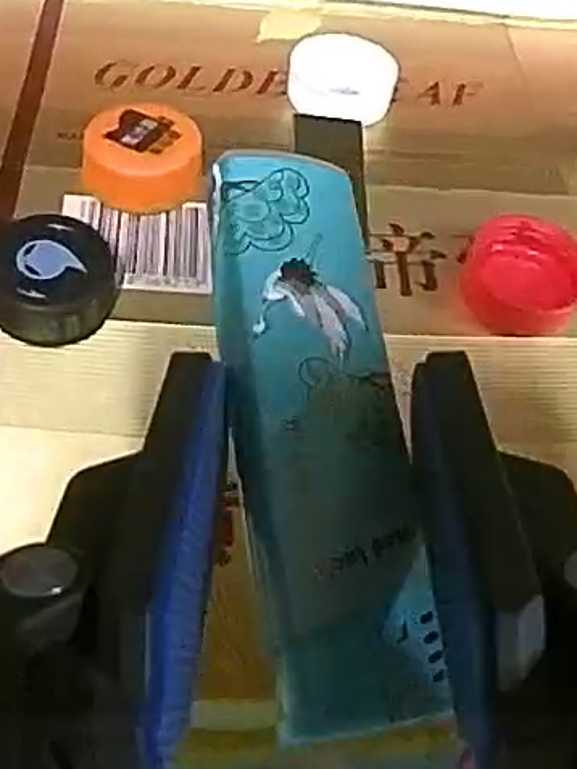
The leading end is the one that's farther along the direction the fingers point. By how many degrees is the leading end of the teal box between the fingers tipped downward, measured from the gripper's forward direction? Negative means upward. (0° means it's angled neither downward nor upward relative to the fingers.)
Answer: -40
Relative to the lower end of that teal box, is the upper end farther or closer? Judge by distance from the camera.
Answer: Farther.
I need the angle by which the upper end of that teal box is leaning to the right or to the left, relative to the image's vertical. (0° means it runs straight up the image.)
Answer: 10 deg left.
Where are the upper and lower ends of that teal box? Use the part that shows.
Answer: (273, 145) and (372, 734)
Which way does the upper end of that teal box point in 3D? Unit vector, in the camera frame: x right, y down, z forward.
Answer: [-0.14, -0.93, 0.33]
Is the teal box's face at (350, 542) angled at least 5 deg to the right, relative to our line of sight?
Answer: Yes.
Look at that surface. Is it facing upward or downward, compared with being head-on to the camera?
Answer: Up.
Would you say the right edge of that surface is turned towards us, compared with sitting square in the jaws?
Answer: No.
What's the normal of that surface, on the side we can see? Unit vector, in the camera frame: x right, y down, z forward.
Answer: [0.21, -0.35, -0.91]
